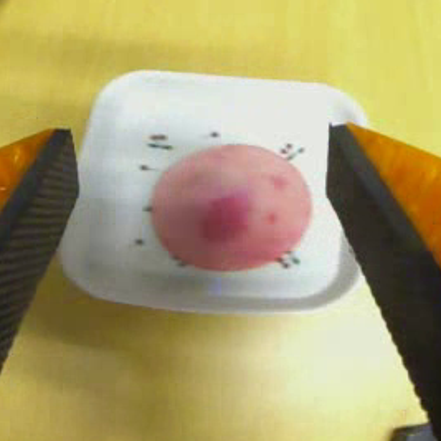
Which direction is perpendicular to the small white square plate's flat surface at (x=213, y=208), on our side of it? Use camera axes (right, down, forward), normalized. x=0.04, y=-0.14, z=-0.99
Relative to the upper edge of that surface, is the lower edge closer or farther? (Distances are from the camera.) Closer
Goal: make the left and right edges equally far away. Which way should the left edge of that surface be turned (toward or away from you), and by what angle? Turn it away from me by 2°
